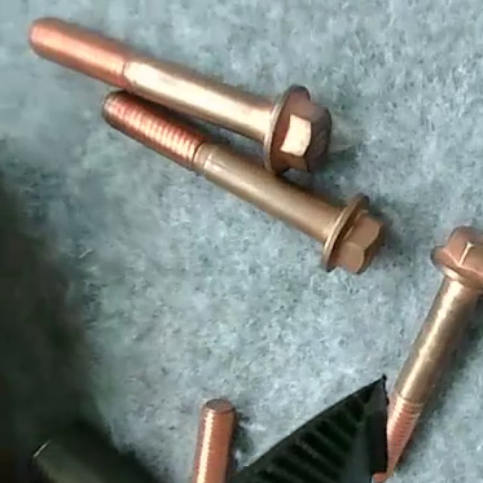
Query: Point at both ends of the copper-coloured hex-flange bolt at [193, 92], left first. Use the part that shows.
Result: [30, 30] and [329, 146]
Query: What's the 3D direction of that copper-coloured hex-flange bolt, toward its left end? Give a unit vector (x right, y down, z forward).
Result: x=-0.84, y=-0.36, z=0.41
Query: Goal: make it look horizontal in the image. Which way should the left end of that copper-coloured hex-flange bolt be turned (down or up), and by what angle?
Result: Turn it down by 21 degrees.
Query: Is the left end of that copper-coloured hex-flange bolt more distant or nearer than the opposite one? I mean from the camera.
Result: More distant.
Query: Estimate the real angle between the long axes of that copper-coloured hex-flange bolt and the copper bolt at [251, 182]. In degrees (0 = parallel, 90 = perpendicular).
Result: 6 degrees.
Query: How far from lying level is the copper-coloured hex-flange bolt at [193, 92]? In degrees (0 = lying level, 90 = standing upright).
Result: 7 degrees.
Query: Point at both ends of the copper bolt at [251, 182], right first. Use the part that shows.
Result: [376, 251] and [104, 101]
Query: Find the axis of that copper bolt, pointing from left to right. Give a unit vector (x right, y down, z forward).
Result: x=0.80, y=0.46, z=-0.39
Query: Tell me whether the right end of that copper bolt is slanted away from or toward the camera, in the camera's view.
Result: Toward.
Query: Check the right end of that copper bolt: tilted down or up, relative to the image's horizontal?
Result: Down.
